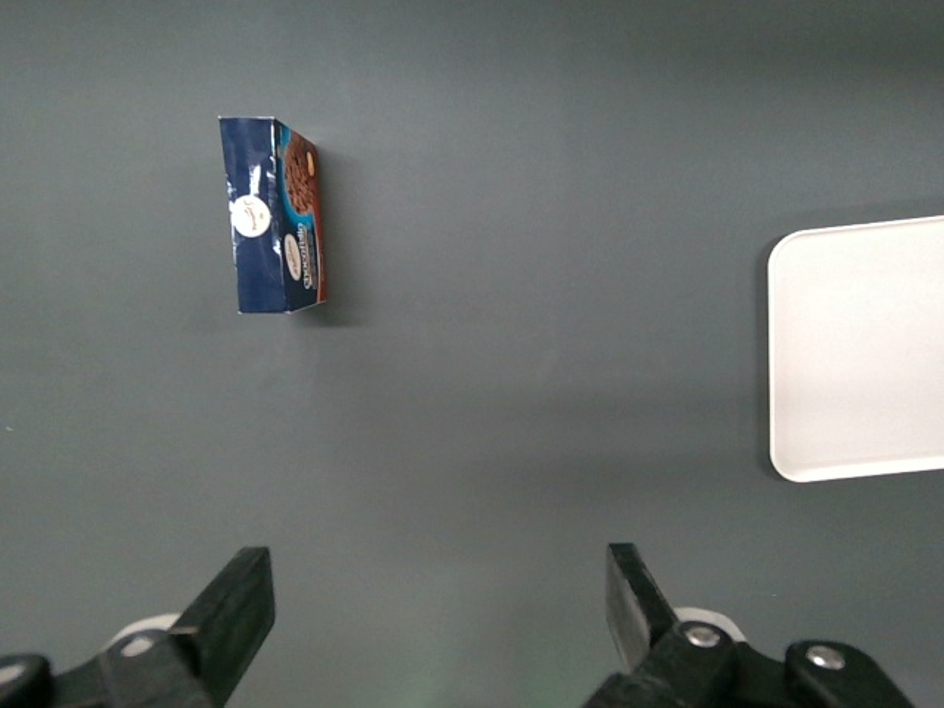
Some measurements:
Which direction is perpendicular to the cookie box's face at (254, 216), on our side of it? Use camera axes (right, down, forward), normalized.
x=0.15, y=0.19, z=-0.97
